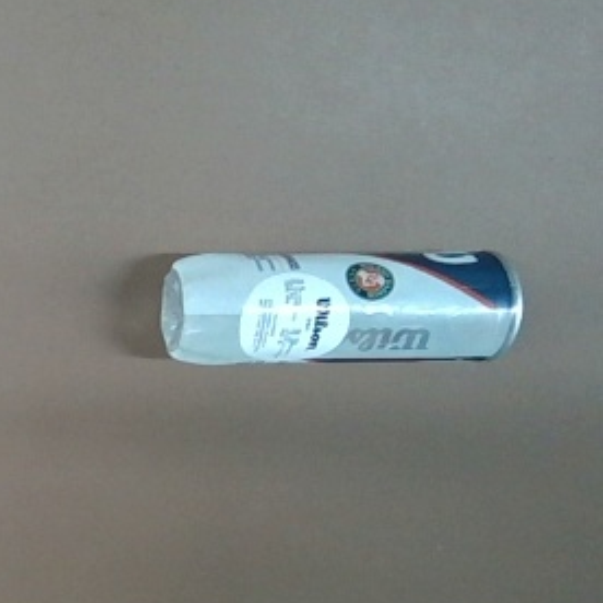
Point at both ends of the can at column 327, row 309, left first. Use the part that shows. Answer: column 162, row 313 and column 521, row 303
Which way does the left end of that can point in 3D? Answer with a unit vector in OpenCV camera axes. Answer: x=-0.92, y=0.01, z=-0.38
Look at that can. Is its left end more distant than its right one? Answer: No.
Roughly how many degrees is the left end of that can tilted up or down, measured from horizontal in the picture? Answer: 2° down.
